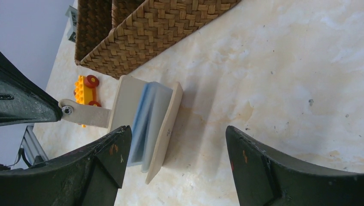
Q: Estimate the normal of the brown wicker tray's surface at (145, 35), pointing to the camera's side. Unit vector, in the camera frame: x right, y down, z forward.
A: [0.12, 0.92, -0.37]
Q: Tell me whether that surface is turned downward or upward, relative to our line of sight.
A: Downward
